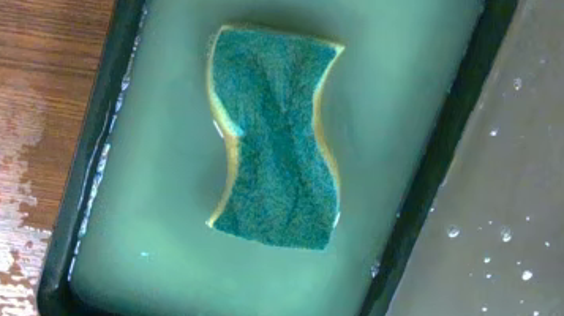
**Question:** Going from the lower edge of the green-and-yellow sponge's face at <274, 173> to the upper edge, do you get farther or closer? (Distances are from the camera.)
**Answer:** closer

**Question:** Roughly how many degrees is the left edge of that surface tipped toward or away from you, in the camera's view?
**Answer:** away by 1°

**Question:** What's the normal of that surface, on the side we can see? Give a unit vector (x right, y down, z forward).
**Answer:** (-0.01, 0.16, -0.99)

